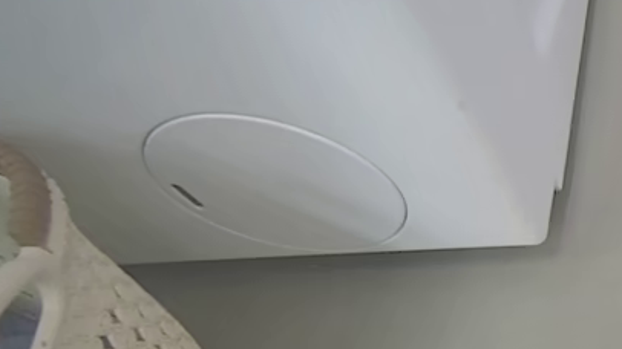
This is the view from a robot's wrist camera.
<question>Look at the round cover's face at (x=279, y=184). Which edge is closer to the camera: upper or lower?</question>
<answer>the upper edge</answer>
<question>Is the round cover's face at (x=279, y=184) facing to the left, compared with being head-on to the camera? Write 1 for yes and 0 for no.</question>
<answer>1</answer>
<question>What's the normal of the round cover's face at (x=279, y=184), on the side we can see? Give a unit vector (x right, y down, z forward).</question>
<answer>(-0.26, 0.81, -0.53)</answer>
